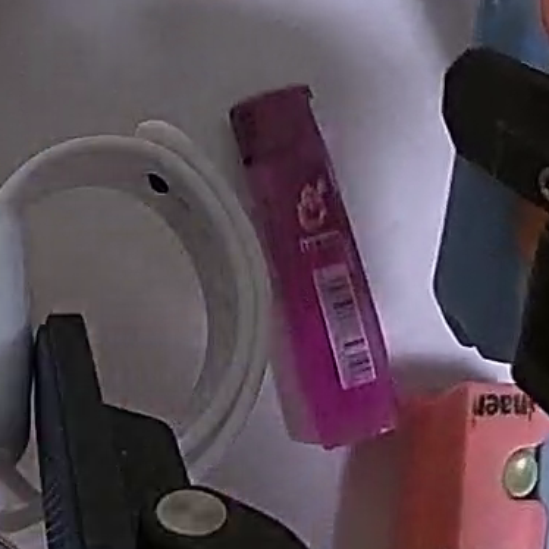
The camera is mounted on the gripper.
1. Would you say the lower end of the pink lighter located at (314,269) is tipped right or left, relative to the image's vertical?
Right
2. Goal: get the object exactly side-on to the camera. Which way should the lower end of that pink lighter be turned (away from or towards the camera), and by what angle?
Turn it away from the camera by 6°
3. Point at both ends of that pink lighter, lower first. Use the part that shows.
(357,446) and (262,94)
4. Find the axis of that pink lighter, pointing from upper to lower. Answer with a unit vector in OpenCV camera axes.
x=0.26, y=0.96, z=-0.11
